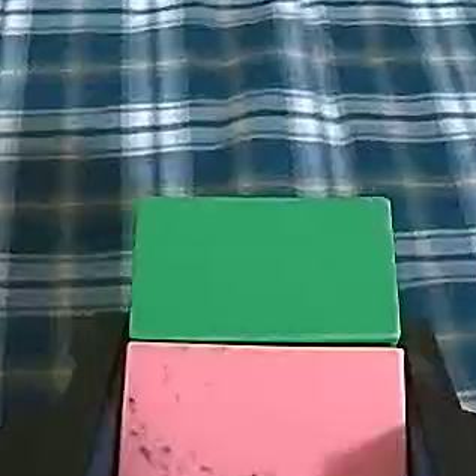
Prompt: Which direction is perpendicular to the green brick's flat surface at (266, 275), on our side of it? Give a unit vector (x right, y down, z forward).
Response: [-0.01, -0.46, -0.89]

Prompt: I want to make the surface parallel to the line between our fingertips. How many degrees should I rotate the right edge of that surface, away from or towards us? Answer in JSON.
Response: {"turn": "none", "degrees": 0}

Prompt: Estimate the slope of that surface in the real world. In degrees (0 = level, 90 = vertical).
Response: 7°

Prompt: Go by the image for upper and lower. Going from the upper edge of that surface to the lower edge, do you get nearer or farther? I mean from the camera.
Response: nearer

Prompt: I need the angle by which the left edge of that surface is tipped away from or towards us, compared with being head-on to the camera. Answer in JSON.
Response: {"direction": "towards", "degrees": 1}

